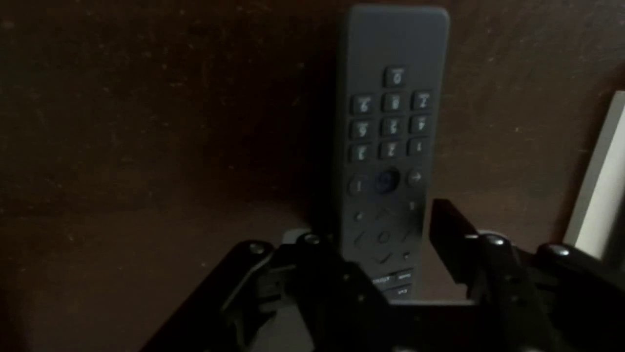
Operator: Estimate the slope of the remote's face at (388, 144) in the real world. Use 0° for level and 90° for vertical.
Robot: 5°
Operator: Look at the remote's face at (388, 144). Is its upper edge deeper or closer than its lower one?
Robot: Closer
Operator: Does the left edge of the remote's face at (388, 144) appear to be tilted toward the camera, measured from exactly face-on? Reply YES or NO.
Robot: YES
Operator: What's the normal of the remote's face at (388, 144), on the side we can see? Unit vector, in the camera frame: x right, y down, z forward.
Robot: [0.30, 0.28, -0.91]
